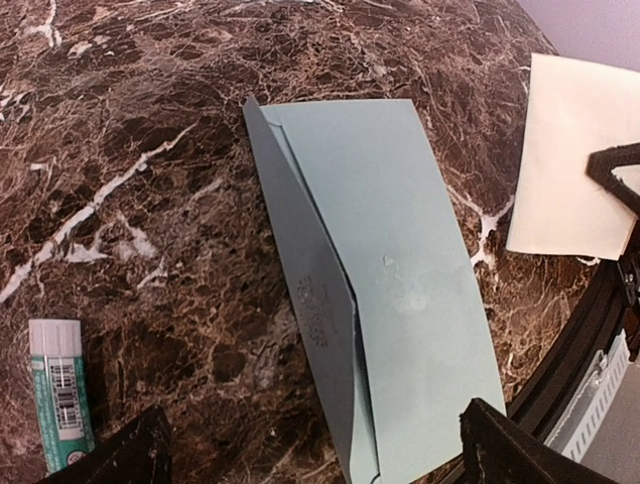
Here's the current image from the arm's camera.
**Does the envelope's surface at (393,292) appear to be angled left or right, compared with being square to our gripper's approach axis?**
Right

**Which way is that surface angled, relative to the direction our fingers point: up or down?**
Up

